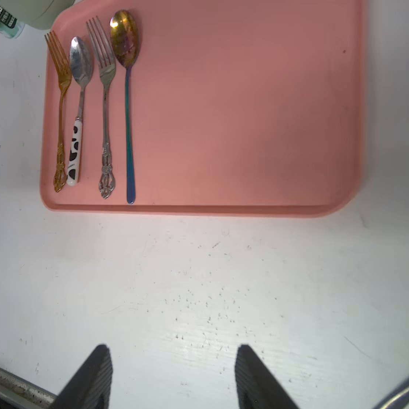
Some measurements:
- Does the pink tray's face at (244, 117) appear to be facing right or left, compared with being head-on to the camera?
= left
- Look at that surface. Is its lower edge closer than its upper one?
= yep
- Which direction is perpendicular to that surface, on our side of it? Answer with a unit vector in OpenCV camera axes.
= x=-0.34, y=-0.09, z=-0.94
